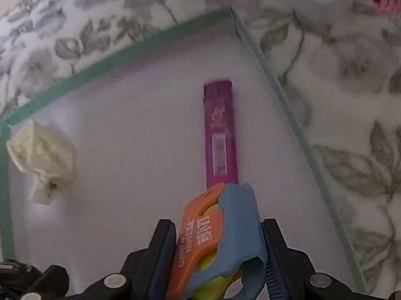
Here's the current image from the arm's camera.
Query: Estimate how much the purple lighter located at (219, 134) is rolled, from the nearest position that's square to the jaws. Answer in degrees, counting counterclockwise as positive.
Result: 1
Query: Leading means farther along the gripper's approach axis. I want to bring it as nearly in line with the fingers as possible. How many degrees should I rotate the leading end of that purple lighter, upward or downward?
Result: Turn it 55 deg downward.
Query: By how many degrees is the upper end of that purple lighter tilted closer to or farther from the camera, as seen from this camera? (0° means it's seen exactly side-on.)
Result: 24 deg farther from the camera.
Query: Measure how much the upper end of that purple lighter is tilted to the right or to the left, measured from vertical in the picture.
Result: 2 deg to the left.
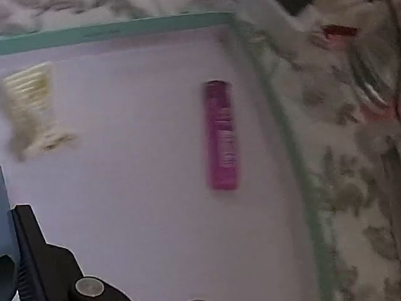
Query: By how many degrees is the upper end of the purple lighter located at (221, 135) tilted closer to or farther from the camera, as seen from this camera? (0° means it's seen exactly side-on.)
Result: 27 deg farther from the camera.
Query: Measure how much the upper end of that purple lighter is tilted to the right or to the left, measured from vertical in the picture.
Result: 6 deg to the left.
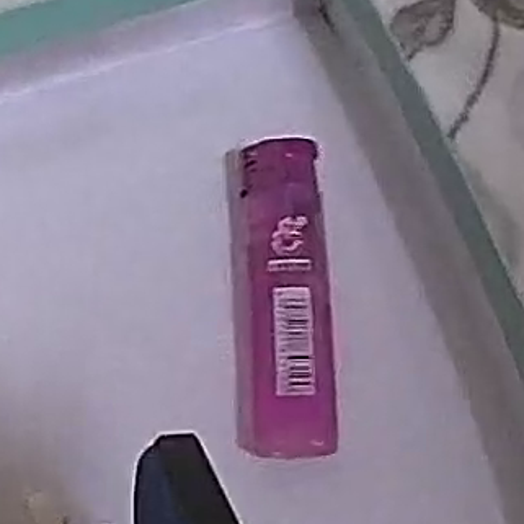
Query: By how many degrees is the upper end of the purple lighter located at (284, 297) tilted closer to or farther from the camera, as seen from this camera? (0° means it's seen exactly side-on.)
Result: 24 deg farther from the camera.
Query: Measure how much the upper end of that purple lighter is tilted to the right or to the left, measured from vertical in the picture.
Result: 3 deg to the left.
